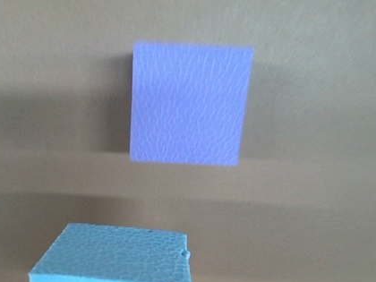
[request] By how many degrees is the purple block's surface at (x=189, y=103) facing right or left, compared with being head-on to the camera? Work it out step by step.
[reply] Normal (right, down, forward): (0.14, 0.16, -0.98)
Result: 8 degrees right
